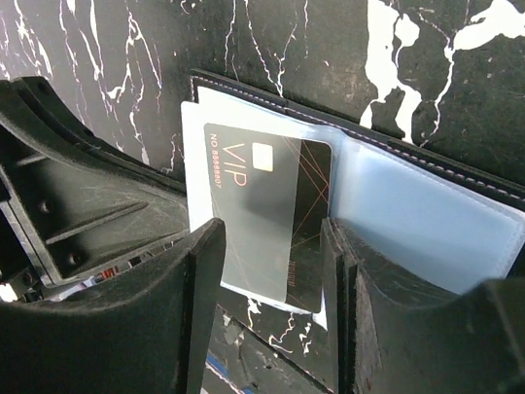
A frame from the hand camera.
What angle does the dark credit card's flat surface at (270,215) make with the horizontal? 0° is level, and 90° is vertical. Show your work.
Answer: Normal (right, down, forward): [-0.46, 0.47, -0.75]
Up: [-0.69, 0.39, -0.61]
Result: 16 degrees
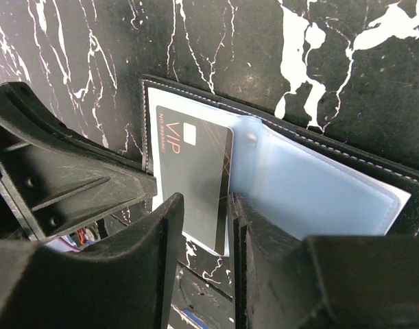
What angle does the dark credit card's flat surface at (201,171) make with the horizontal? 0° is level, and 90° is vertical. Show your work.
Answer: Normal (right, down, forward): [-0.62, 0.37, -0.69]
Up: [-0.63, 0.39, -0.67]
Result: 2 degrees
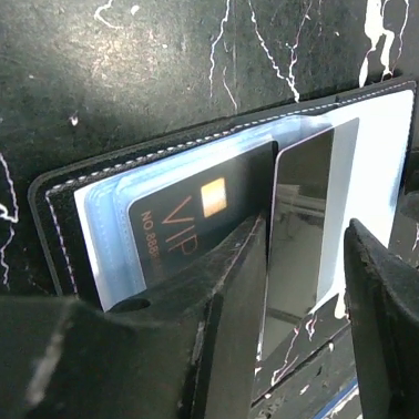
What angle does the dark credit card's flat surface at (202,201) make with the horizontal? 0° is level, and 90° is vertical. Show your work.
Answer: Normal (right, down, forward): [0.56, 0.36, -0.74]
Up: [0.56, 0.44, -0.70]
Result: 5 degrees
